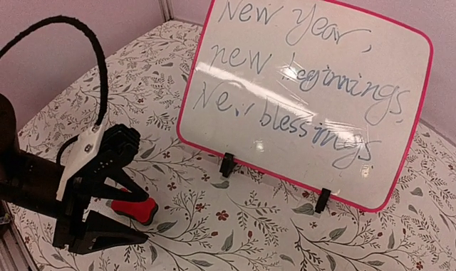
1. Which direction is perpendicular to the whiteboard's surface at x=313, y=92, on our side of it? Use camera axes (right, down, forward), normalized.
[-0.36, 0.05, -0.93]
